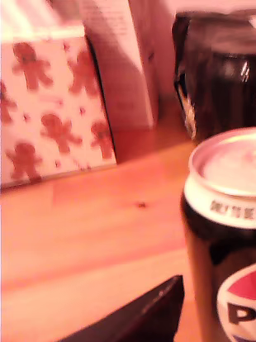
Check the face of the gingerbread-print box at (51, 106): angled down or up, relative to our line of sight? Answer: Down.
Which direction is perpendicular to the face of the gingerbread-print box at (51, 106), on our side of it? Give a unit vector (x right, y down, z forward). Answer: (0.12, 0.44, -0.89)
